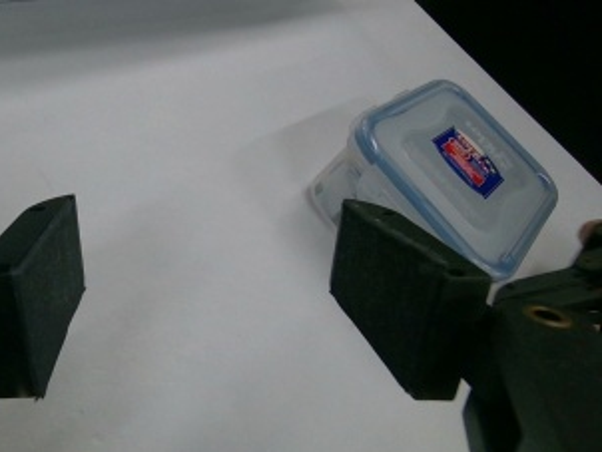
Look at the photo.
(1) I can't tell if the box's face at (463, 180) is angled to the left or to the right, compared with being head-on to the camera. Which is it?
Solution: right
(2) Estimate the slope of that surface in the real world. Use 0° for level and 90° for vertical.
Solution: 1°
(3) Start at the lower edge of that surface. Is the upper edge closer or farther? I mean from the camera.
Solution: farther
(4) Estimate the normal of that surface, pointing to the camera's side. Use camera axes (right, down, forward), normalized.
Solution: x=0.58, y=-0.48, z=-0.65
